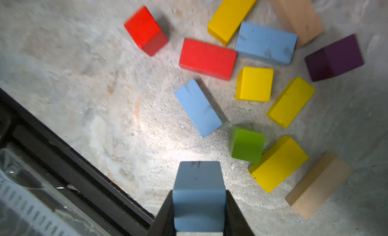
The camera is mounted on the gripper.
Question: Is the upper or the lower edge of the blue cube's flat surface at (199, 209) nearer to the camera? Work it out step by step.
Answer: Normal (right, down, forward): x=-0.06, y=0.11, z=-0.99
Result: the upper edge

